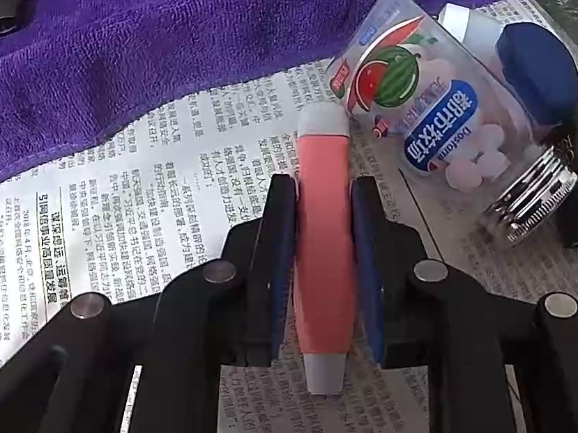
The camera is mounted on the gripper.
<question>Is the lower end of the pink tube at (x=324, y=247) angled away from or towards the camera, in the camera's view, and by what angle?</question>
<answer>12° towards the camera</answer>
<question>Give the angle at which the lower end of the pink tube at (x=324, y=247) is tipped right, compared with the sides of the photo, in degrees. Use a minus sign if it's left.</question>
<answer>0</answer>
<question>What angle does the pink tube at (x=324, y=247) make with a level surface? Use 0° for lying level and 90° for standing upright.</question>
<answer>4°</answer>
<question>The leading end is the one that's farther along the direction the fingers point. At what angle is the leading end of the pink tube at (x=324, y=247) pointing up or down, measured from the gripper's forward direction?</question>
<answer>41° up</answer>
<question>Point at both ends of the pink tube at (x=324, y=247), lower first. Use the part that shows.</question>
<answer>(x=324, y=395) and (x=323, y=98)</answer>
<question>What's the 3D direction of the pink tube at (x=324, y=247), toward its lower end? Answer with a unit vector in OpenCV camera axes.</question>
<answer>x=-0.03, y=0.97, z=-0.26</answer>
